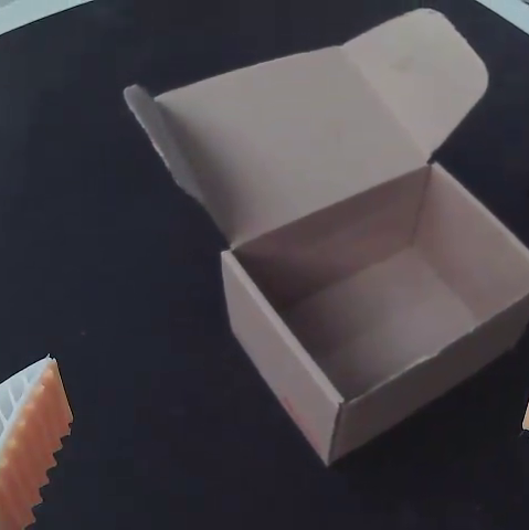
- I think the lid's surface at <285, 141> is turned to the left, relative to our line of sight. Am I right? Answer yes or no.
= no
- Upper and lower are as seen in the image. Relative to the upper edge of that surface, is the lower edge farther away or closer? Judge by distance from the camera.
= closer
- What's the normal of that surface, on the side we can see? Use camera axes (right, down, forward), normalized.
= (0.15, -0.38, -0.91)
